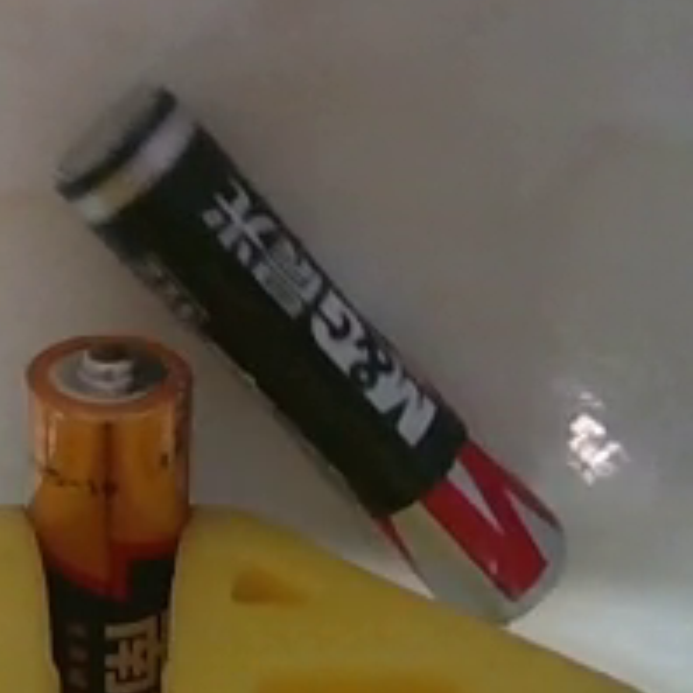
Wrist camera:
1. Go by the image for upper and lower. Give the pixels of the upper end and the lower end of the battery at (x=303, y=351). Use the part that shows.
(x=92, y=126) and (x=537, y=600)
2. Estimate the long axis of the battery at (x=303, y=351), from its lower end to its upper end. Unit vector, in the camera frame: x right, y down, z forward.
(-0.62, -0.66, -0.42)
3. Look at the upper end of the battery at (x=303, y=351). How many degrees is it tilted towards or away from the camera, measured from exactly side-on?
Towards by 25 deg.
